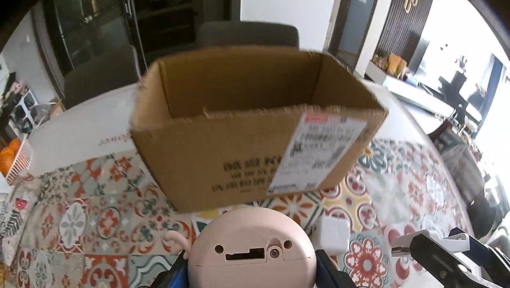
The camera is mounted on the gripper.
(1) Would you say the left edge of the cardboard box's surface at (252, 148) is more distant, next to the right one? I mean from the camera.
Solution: no
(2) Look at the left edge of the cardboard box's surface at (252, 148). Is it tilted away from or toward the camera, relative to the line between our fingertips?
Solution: toward the camera
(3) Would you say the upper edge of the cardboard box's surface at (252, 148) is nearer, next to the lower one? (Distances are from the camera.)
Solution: yes
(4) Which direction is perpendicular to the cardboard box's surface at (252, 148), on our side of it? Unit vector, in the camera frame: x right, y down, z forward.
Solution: (0.21, 0.73, -0.65)
